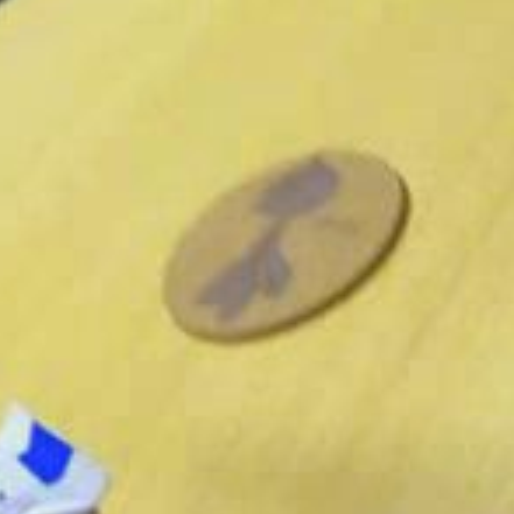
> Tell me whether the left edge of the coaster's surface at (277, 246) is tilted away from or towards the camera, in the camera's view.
away
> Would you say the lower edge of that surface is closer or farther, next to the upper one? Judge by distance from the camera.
closer
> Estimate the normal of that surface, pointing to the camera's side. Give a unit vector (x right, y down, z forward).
x=-0.45, y=-0.69, z=-0.57
